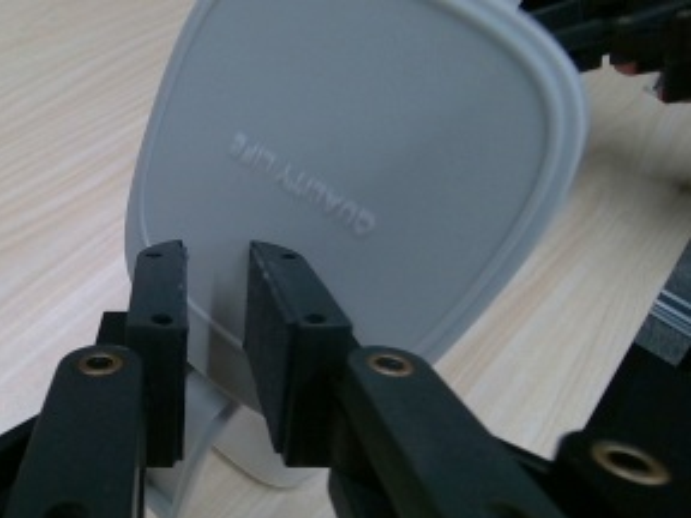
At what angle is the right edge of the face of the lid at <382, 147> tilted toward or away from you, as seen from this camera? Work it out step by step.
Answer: Normal (right, down, forward): x=-0.18, y=0.17, z=-0.97
Result: 7° toward
